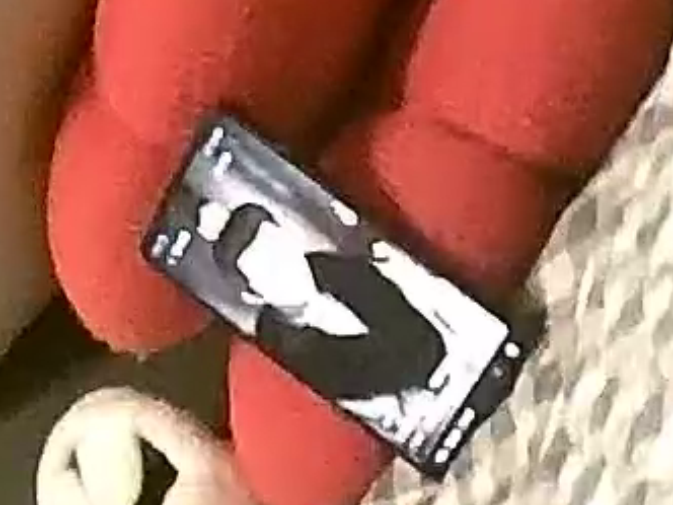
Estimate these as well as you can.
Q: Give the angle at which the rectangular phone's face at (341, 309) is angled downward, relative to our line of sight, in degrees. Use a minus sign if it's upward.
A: 15
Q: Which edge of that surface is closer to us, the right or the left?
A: right
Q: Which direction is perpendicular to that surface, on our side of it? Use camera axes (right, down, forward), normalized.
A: x=-0.41, y=0.20, z=-0.89
